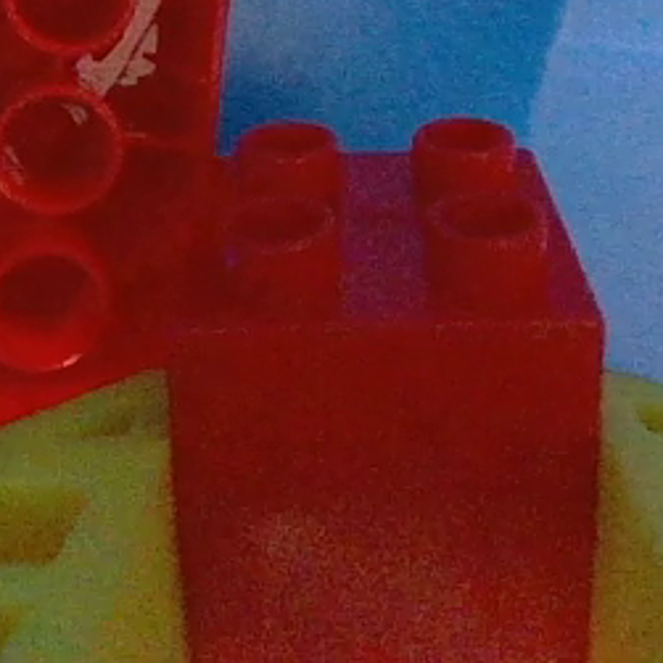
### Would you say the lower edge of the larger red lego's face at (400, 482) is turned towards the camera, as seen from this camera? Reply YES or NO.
NO

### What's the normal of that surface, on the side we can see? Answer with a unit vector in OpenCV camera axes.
[-0.01, 0.43, -0.90]

